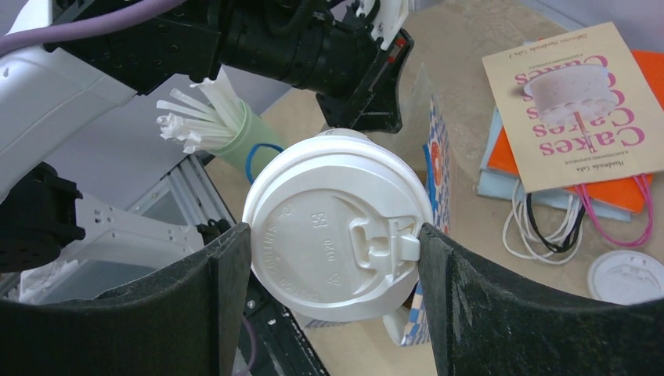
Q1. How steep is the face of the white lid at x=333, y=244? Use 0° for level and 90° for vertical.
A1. 39°

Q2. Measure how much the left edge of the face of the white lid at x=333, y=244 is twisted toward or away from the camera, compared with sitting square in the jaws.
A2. 4° away from the camera

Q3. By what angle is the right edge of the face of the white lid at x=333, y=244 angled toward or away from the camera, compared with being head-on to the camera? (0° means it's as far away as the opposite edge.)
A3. 6° toward the camera

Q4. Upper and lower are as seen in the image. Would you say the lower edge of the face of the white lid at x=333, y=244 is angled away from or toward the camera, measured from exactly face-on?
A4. away from the camera

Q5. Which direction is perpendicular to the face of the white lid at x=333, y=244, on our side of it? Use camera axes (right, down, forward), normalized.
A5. [-0.10, 0.31, -0.95]

